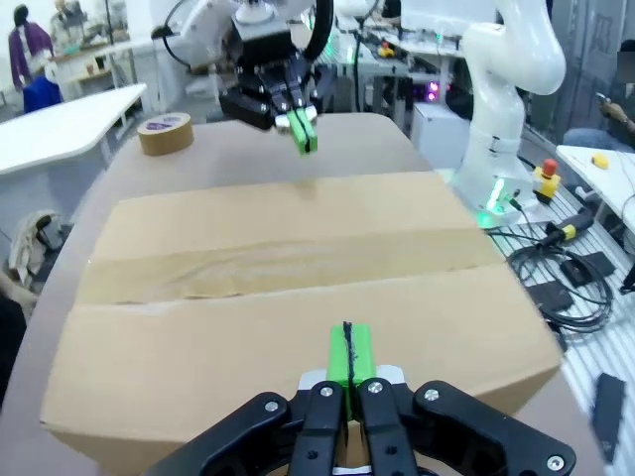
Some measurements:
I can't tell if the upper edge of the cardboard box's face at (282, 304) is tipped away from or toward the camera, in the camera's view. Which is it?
Away
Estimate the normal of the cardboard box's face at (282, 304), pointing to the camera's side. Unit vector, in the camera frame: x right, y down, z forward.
[0.01, -0.75, -0.66]
